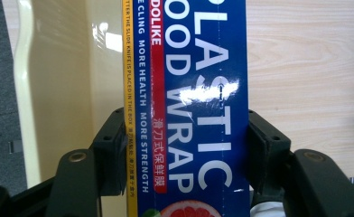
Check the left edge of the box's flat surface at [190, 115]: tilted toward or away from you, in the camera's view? Toward me
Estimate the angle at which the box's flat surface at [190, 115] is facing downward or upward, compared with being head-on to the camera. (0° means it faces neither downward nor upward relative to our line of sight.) Downward by 3°
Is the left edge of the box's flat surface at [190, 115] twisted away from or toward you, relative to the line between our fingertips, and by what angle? Toward me by 3°
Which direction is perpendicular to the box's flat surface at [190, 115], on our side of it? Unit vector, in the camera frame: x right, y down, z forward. (0.12, 0.01, -0.99)
